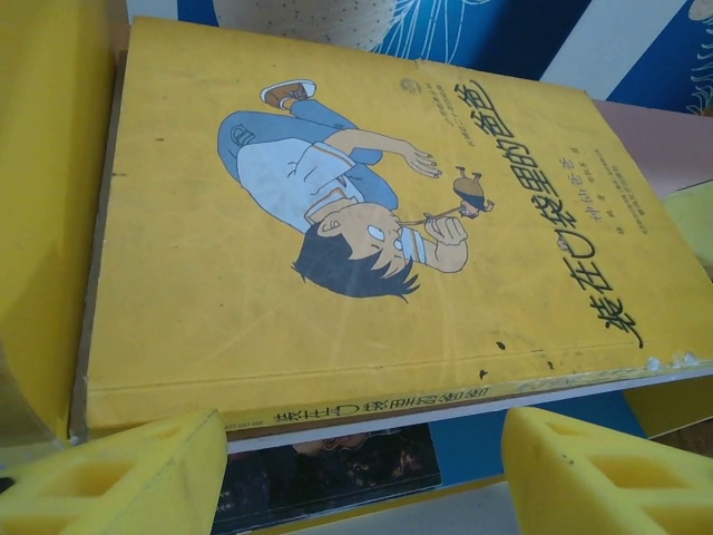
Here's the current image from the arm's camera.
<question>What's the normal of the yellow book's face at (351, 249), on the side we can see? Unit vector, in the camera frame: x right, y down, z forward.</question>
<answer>[0.28, -0.52, -0.80]</answer>
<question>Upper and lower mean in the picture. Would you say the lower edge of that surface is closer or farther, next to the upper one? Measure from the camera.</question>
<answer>Closer.</answer>
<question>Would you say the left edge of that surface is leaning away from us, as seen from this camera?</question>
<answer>No.</answer>
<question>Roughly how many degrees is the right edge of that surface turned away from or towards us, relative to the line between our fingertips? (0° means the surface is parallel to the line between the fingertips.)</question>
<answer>Away from us by 18 degrees.</answer>
